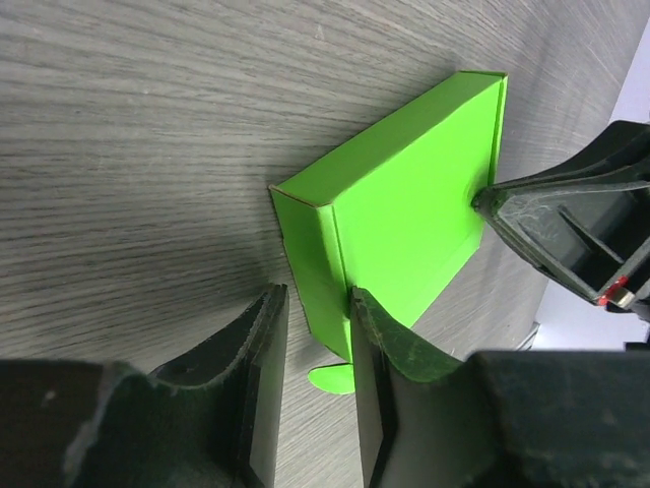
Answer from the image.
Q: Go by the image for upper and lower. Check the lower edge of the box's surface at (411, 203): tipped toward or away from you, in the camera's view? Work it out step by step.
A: Normal (right, down, forward): (0.73, 0.34, -0.59)
Result: Away
